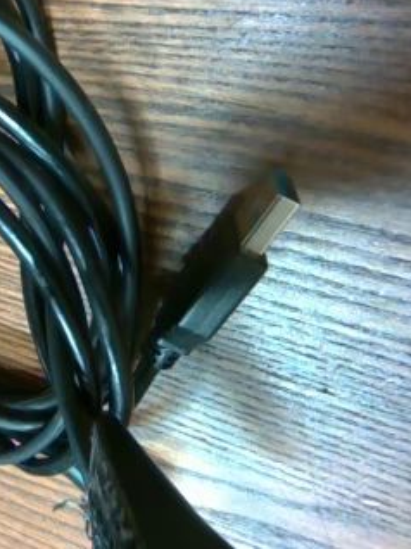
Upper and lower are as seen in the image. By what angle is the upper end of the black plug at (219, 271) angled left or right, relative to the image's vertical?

Right by 33°.

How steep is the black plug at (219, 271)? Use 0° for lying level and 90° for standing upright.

18°.

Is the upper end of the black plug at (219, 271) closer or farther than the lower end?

Closer.

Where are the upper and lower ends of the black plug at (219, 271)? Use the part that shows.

(282, 173) and (158, 366)

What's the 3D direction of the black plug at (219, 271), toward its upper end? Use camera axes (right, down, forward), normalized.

(0.50, -0.82, -0.27)

